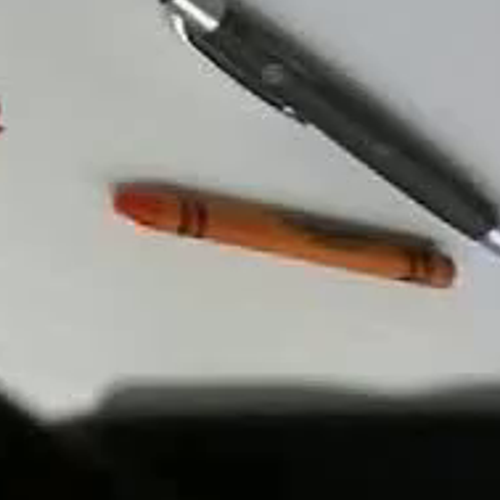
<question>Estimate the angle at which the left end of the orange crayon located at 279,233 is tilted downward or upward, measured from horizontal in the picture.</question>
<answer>Upward by 12 degrees.</answer>
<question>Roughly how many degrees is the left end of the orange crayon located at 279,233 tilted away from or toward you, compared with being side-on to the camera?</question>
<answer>Toward me by 29 degrees.</answer>
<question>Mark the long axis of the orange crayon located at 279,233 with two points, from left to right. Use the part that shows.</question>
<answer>111,197 and 455,270</answer>
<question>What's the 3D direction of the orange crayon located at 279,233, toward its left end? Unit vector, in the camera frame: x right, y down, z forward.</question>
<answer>x=-0.87, y=-0.15, z=-0.47</answer>
